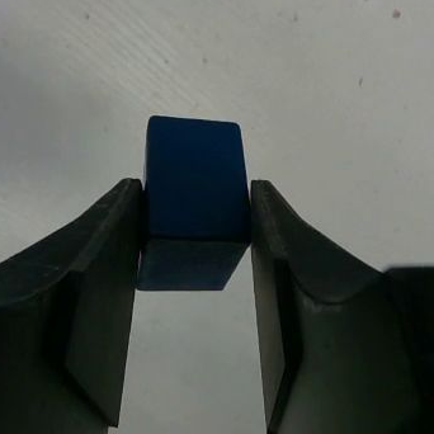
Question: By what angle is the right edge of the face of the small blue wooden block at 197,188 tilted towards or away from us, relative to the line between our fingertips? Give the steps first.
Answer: Normal (right, down, forward): x=0.17, y=-0.43, z=-0.89
Line between the fingertips: x=1.00, y=0.00, z=0.01
Result: 9° away

